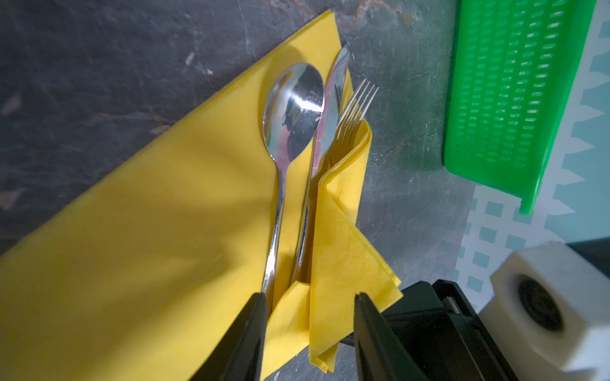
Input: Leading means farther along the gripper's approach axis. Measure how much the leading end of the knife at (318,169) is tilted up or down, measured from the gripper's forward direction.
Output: 68 degrees up.
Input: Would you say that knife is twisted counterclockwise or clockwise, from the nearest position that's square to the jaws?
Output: Clockwise.
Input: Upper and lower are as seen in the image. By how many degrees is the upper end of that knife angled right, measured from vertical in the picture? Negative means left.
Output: 11
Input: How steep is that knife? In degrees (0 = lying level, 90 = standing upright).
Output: 2 degrees.
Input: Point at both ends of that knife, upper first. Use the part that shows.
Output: (343,43) and (294,286)
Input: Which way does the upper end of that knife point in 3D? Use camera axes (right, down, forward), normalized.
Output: (0.21, -0.97, -0.10)
